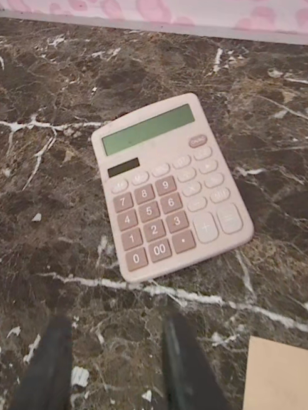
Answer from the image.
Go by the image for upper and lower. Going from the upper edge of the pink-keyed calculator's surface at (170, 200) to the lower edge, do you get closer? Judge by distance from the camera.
Yes.

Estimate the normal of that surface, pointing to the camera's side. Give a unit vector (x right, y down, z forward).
x=-0.23, y=-0.38, z=-0.90

